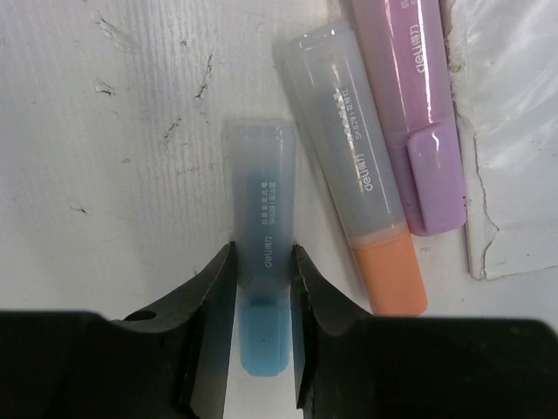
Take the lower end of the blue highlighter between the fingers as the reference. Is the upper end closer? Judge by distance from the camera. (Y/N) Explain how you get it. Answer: Ends: upper (265, 121); lower (264, 376)
Axis, lower to upper (right, down, forward): [0.02, -0.96, -0.27]
Result: Y
